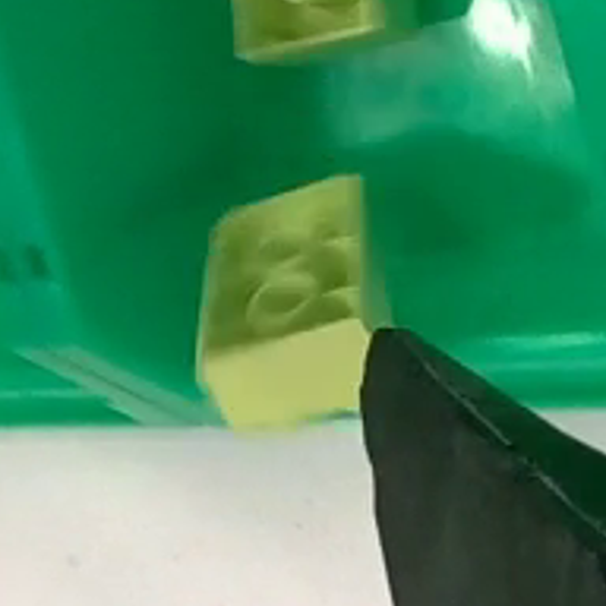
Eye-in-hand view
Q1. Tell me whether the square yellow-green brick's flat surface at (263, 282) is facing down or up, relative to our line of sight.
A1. Up.

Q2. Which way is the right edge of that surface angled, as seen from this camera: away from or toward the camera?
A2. Toward the camera.

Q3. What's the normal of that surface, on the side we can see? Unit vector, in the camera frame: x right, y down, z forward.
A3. [-0.40, -0.69, -0.61]

